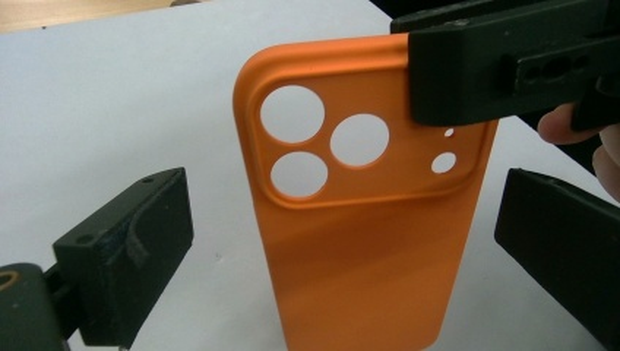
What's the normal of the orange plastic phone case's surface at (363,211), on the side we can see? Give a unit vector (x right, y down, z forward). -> (0.08, 0.55, -0.83)
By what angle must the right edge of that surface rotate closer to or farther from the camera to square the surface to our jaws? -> turn it 4° closer to the camera
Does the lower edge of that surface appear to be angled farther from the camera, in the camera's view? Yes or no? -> yes
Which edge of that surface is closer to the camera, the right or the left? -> the left edge
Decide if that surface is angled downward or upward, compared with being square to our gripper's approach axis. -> downward
